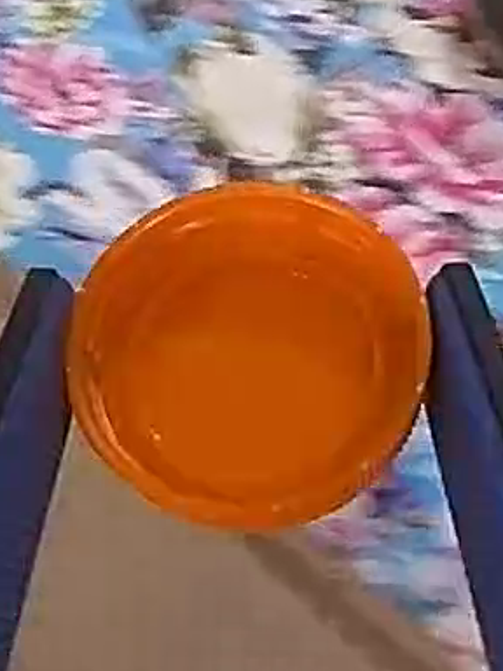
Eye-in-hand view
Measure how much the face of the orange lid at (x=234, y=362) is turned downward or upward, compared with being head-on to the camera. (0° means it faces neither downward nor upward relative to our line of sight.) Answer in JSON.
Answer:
{"direction": "up", "degrees": 5}
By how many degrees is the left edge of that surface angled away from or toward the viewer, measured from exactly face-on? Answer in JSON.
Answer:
{"direction": "away", "degrees": 4}
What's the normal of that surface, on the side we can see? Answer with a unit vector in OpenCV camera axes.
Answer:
(-0.06, -0.11, -0.99)
